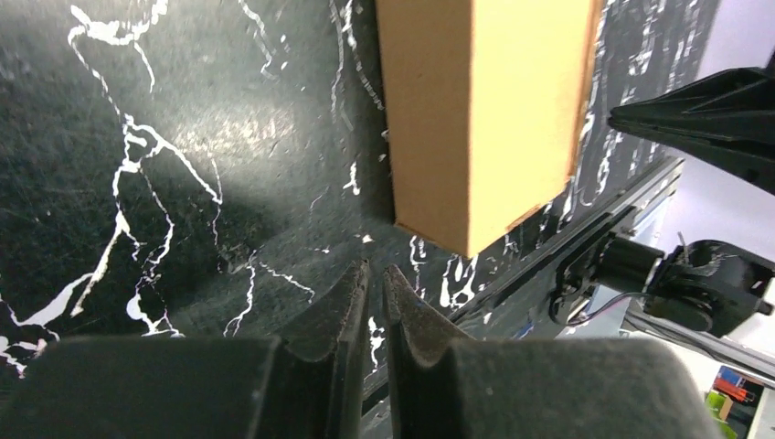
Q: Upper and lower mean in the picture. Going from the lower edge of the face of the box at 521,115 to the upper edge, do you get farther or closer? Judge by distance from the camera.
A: Closer
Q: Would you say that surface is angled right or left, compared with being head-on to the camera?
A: Right
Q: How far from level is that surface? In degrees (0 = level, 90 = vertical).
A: 0 deg
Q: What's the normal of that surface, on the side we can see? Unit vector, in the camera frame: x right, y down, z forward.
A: x=0.67, y=0.32, z=-0.66
